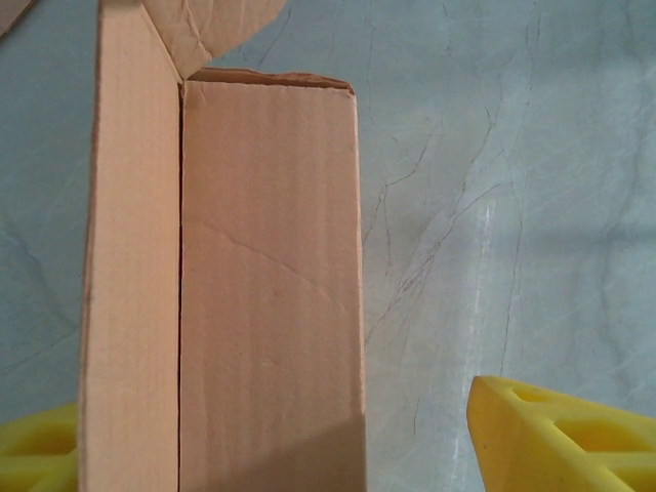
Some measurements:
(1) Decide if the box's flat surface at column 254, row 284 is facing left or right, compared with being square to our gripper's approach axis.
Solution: right
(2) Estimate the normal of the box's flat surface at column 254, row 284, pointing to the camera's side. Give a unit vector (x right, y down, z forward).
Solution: (0.21, -0.15, -0.97)
